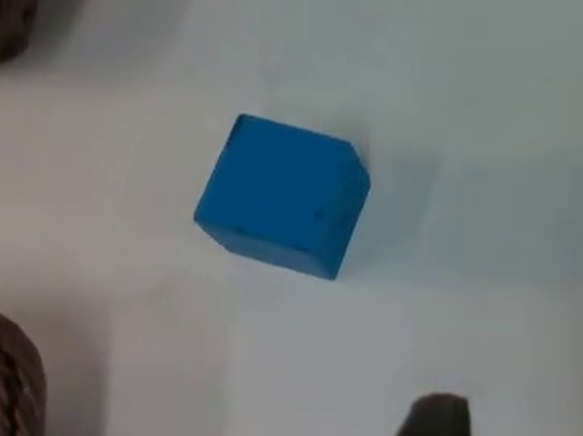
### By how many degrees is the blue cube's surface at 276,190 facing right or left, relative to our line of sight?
15 deg left

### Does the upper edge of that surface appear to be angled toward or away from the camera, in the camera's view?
Away from the camera

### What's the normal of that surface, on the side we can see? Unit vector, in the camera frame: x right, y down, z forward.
x=-0.22, y=-0.32, z=-0.92

